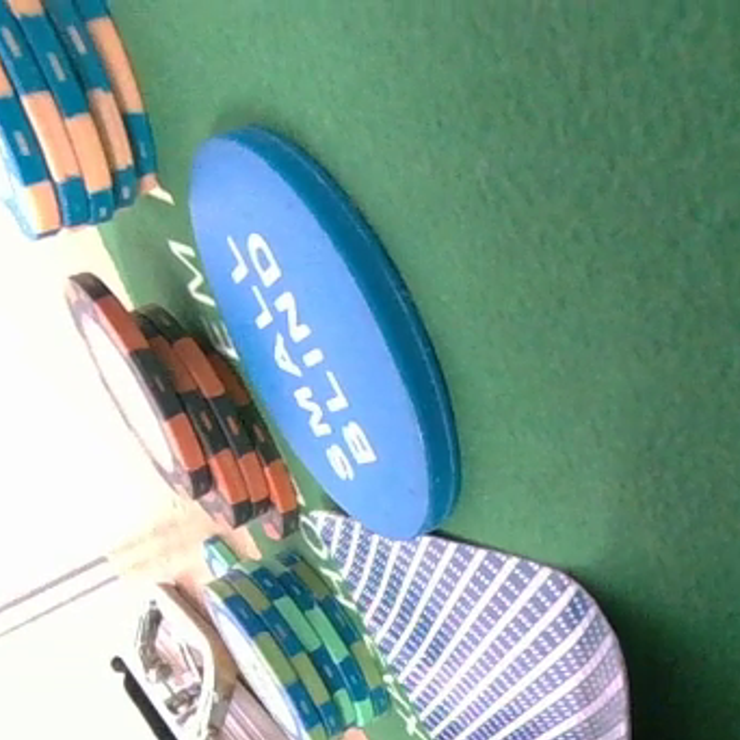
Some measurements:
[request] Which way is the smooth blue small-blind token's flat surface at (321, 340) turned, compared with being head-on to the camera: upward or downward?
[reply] Down
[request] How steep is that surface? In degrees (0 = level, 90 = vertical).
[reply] 1°
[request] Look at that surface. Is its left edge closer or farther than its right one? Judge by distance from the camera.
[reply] Farther
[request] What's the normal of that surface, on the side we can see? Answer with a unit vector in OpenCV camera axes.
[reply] (-0.84, 0.38, -0.39)
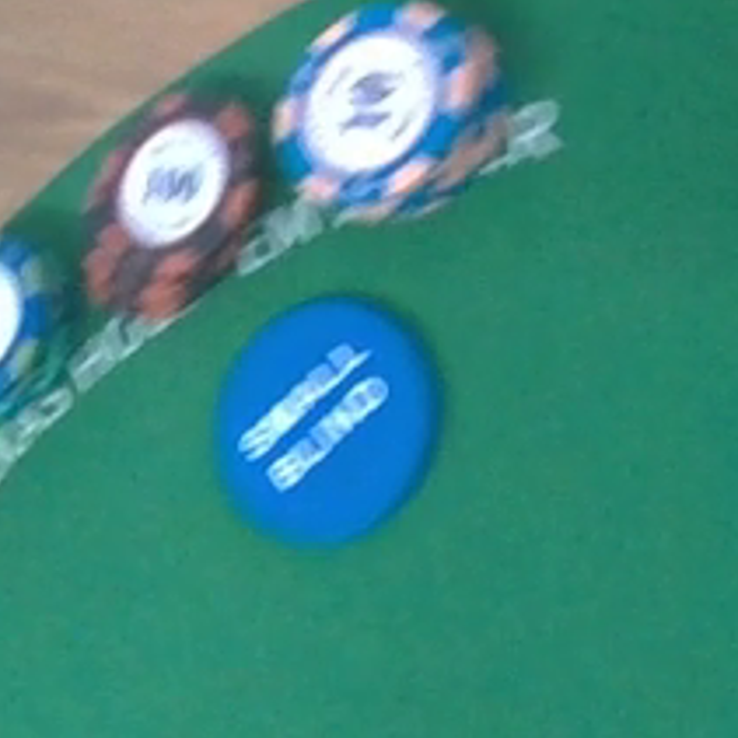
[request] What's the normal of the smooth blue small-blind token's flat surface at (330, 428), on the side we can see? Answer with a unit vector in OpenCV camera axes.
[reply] (-0.45, -0.19, -0.87)
